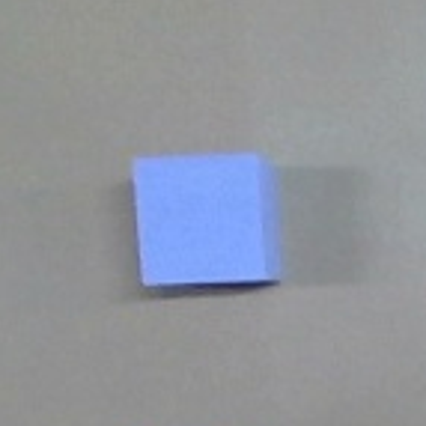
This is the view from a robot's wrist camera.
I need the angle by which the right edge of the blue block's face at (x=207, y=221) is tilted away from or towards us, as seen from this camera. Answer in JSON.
{"direction": "towards", "degrees": 11}
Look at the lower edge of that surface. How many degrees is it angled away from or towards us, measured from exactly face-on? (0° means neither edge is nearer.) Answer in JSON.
{"direction": "towards", "degrees": 3}
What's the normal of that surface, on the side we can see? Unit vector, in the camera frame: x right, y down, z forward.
[-0.19, -0.06, -0.98]
